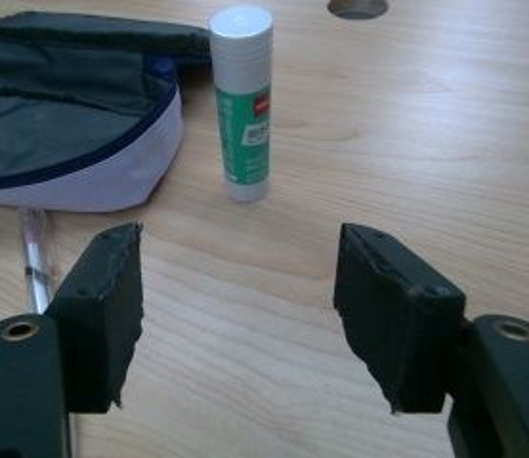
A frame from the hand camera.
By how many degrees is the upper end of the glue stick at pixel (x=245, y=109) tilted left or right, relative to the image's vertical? 2 deg left
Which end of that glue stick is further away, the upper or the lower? the lower end
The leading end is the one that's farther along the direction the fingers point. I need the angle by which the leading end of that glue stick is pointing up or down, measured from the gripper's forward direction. 56 deg down
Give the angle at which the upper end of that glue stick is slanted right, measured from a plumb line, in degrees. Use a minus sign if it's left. 0
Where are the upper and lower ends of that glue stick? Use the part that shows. (x=241, y=6) and (x=248, y=201)
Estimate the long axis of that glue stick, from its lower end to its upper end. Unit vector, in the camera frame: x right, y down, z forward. [0.01, -0.61, -0.79]
